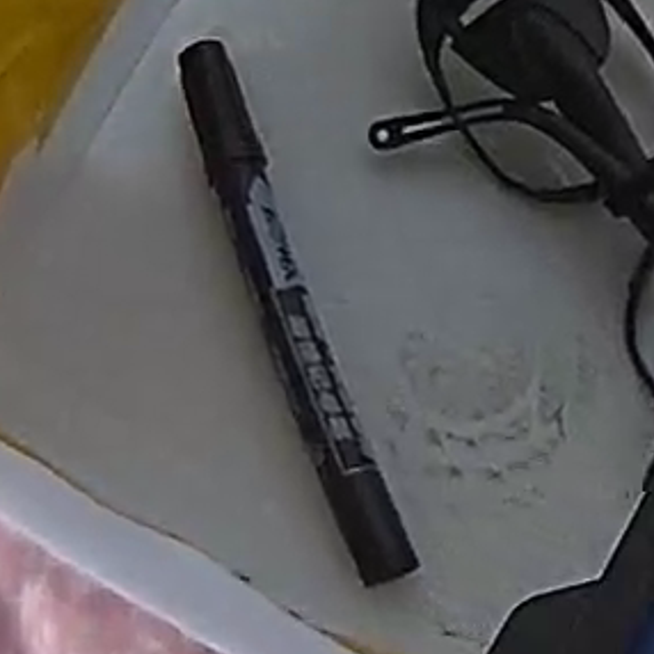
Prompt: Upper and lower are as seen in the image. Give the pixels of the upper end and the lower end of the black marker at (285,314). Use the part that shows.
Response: (198,41) and (393,580)

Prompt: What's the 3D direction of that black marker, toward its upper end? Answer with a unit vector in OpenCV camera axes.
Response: x=-0.34, y=-0.89, z=0.29

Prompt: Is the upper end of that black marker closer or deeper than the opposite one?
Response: Deeper

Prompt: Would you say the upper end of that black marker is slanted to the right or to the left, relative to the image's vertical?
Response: Left

